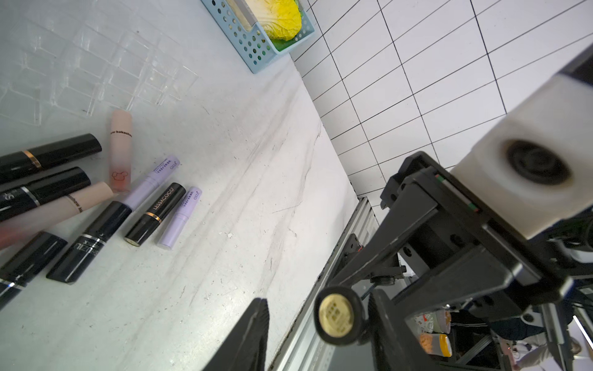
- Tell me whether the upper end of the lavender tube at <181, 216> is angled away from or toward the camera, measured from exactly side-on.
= away
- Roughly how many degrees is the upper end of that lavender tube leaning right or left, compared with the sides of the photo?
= 30° right
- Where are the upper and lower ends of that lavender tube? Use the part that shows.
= <198, 188> and <163, 248>
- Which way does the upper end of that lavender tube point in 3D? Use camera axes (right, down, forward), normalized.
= x=0.21, y=-0.78, z=0.58
